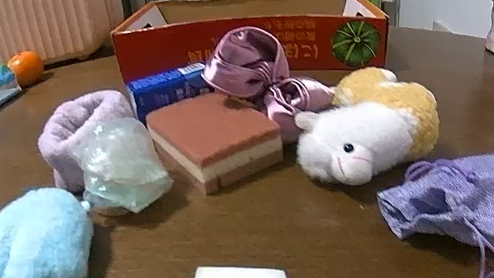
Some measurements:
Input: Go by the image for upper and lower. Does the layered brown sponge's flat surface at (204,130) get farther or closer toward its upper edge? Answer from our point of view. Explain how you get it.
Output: Normal (right, down, forward): (-0.08, -0.86, -0.50)
Result: Farther.
